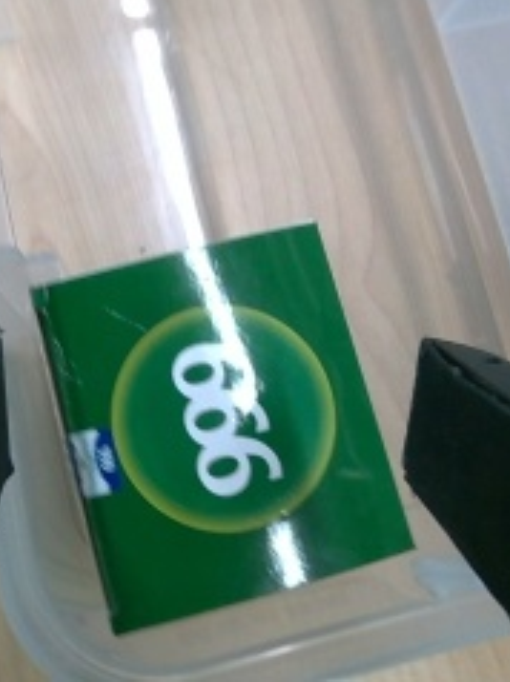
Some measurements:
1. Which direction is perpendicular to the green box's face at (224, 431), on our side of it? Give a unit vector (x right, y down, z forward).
[0.19, -0.15, -0.97]
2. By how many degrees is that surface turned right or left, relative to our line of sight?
8° right.
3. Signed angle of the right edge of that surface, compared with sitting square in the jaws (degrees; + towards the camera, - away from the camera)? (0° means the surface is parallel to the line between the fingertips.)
-1
